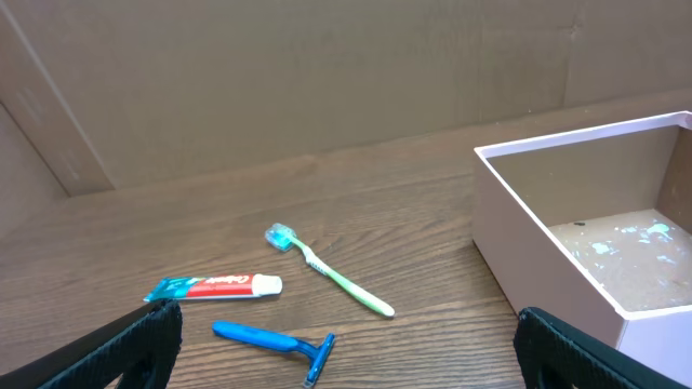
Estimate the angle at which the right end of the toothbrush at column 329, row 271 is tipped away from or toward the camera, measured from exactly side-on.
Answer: 44 degrees toward the camera.
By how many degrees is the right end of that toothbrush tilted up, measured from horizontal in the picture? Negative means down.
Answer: -38
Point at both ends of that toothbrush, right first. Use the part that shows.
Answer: column 391, row 318 and column 270, row 225
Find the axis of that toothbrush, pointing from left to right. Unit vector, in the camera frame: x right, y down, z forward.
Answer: (0.62, 0.30, -0.72)
